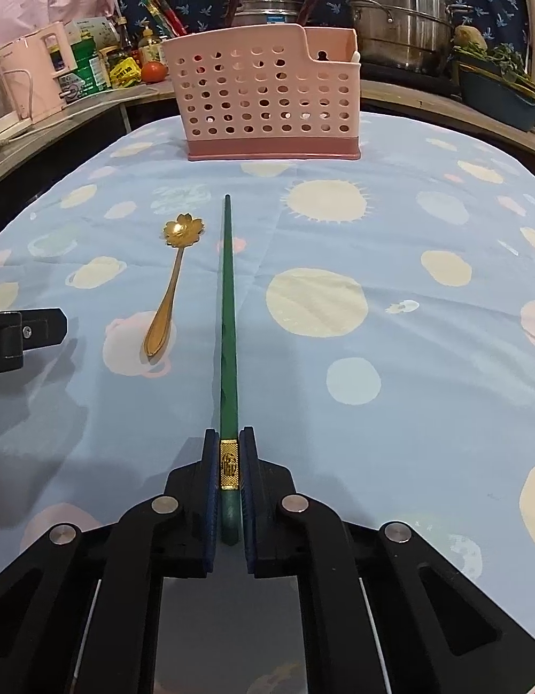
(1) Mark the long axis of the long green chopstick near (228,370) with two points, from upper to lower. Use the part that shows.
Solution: (227,195) and (230,544)
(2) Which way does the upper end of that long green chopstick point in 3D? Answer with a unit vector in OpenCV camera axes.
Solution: [-0.08, -0.76, 0.64]
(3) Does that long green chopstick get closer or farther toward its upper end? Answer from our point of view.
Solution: Farther.
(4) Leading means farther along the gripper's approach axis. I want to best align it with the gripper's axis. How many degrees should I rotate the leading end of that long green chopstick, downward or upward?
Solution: Turn it 37 deg down.
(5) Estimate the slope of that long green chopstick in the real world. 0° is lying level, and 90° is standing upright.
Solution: 4 deg.
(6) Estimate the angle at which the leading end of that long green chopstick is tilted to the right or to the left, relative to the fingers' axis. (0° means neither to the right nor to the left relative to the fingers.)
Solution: 1 deg left.
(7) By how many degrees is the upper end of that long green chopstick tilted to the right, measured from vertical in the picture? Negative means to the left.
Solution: 0
